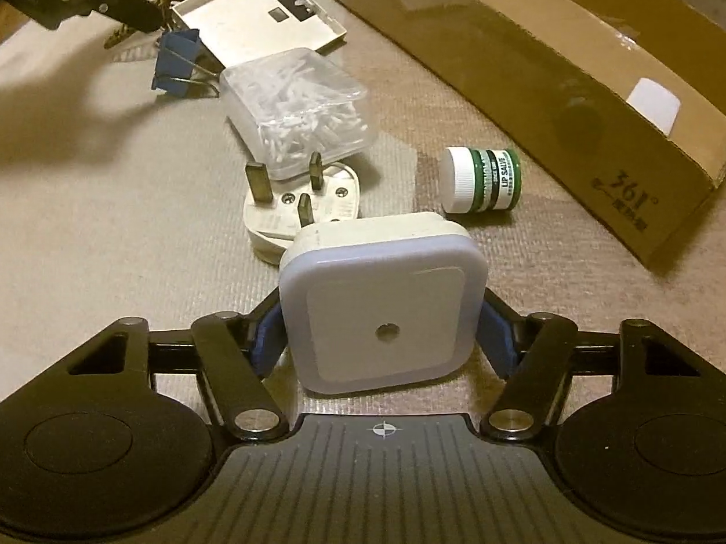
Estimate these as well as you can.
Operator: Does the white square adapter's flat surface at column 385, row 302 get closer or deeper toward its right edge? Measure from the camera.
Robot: deeper
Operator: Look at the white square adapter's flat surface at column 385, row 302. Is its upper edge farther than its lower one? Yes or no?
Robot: no
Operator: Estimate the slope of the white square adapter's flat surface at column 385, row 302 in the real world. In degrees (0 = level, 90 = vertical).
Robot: 65°
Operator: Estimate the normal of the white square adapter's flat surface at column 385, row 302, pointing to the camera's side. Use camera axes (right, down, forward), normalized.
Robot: (0.13, 0.62, -0.78)
